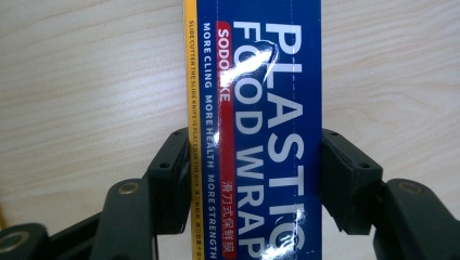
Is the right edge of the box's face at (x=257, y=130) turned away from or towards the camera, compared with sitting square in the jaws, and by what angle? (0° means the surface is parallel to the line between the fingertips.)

6° away

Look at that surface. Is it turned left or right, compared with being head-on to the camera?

right

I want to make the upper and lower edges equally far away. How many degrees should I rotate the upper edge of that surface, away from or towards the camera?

turn it 3° away from the camera

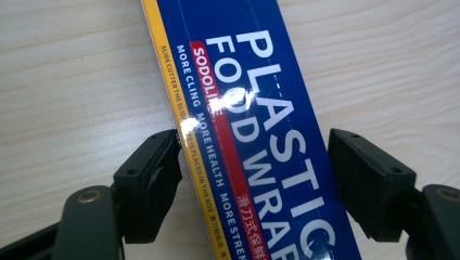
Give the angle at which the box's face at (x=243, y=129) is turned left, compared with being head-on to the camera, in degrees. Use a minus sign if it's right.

-15

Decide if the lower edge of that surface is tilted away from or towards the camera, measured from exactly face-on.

towards

